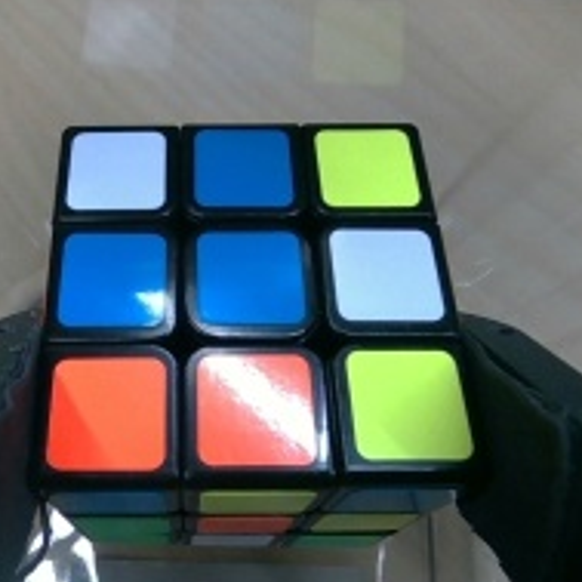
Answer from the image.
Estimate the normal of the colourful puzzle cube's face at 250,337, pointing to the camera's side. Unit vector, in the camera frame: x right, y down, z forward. x=0.13, y=-0.45, z=-0.88
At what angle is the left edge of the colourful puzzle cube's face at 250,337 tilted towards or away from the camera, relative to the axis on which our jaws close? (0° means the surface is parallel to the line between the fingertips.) Away from the camera by 1 deg.
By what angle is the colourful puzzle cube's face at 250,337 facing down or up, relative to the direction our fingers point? Up by 43 deg.
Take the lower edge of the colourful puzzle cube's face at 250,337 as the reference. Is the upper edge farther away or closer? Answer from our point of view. Farther away.
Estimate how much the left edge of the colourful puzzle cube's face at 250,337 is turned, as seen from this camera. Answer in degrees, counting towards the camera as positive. 5
